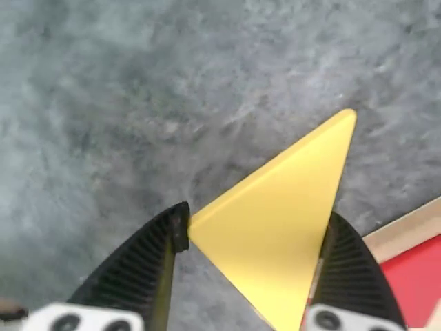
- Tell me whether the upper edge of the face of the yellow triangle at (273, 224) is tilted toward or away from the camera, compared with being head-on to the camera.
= toward
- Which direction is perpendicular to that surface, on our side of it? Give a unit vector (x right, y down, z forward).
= [0.05, 0.39, -0.92]
